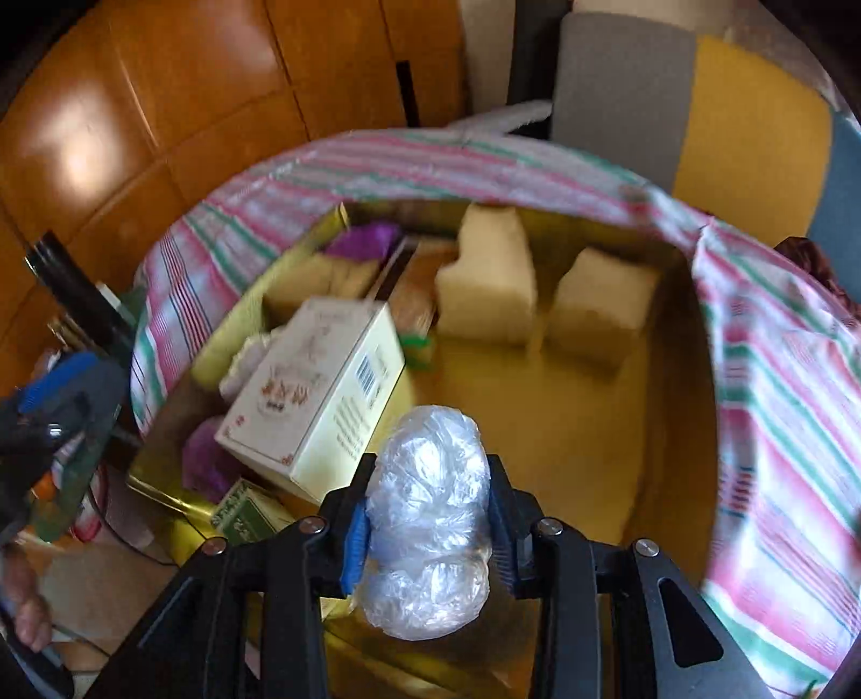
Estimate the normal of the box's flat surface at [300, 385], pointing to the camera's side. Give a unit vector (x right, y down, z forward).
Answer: x=-0.14, y=-0.64, z=-0.75
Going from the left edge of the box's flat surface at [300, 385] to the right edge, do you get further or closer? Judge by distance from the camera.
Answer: Closer.
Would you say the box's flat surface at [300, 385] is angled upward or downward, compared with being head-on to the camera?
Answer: Upward.
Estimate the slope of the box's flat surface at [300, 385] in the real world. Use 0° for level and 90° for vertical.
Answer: 3°.
